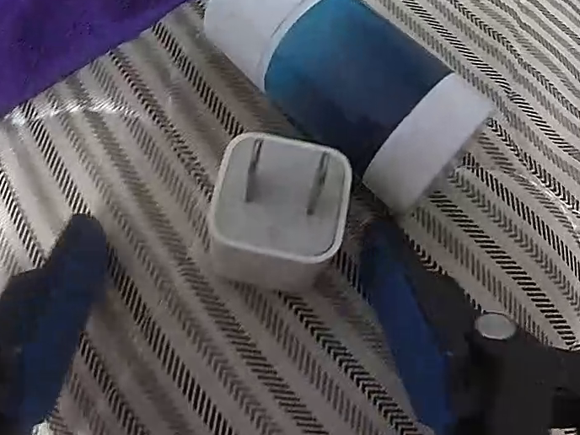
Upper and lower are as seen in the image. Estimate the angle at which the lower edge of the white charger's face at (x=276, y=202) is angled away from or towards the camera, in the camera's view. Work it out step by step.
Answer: Normal (right, down, forward): (0.10, -0.32, -0.94)
Result: towards by 21 degrees
